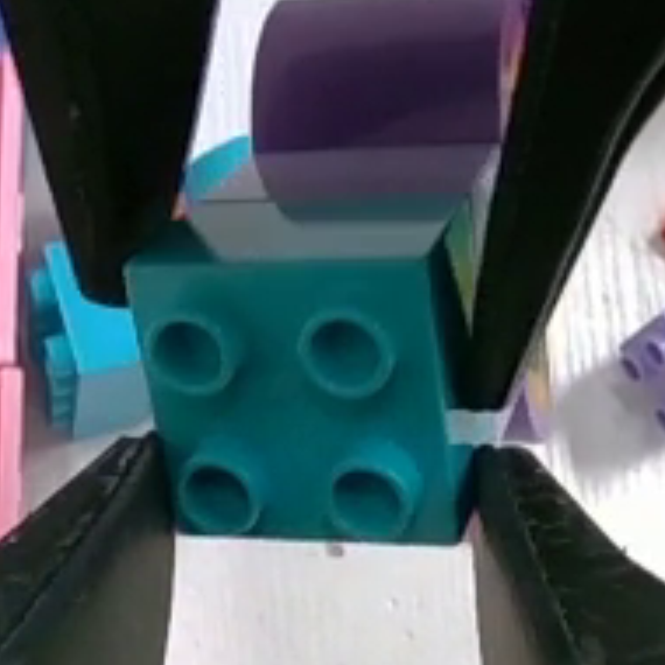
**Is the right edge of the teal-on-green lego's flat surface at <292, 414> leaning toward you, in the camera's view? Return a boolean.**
True

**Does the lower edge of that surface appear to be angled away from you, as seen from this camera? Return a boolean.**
True

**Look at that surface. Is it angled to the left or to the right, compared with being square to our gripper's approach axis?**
To the left

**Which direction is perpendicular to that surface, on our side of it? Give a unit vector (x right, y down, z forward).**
x=-0.25, y=0.40, z=-0.88

